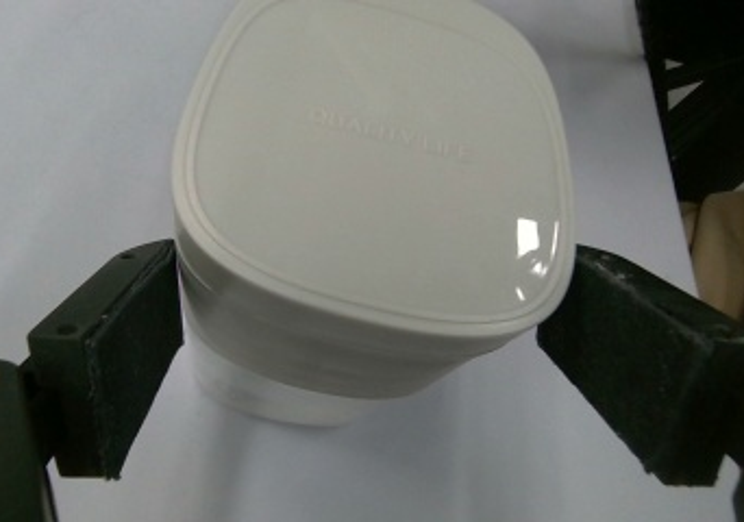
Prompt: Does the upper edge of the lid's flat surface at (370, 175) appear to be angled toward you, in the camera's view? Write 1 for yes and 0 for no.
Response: 0

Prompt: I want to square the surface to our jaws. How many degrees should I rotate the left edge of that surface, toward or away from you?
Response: Turn it 8 degrees away from me.

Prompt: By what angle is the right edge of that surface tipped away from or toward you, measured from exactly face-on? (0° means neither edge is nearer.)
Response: 17 degrees away.

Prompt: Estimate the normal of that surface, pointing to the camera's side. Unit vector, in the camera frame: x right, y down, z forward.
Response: (0.25, -0.38, -0.89)

